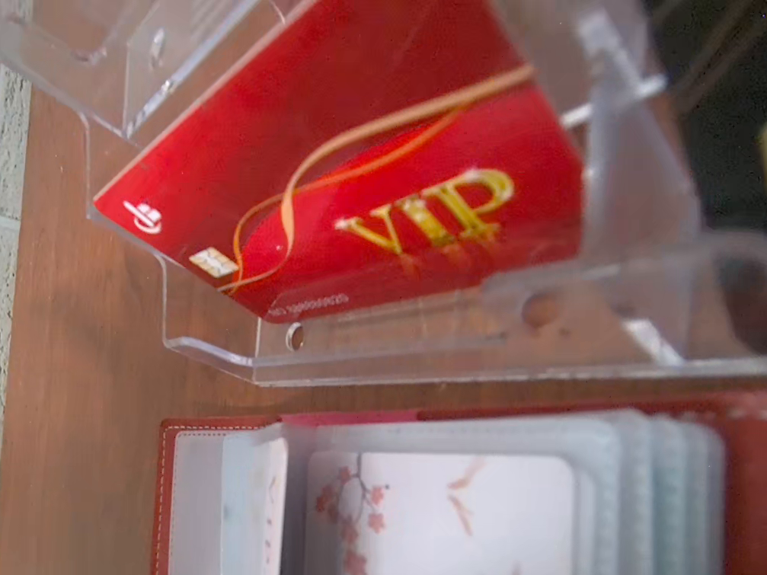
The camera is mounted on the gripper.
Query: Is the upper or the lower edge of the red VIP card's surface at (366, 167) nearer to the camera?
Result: the upper edge
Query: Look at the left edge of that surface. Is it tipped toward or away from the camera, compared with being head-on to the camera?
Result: away from the camera
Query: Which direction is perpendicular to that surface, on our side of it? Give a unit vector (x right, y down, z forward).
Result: x=-0.23, y=0.86, z=-0.46
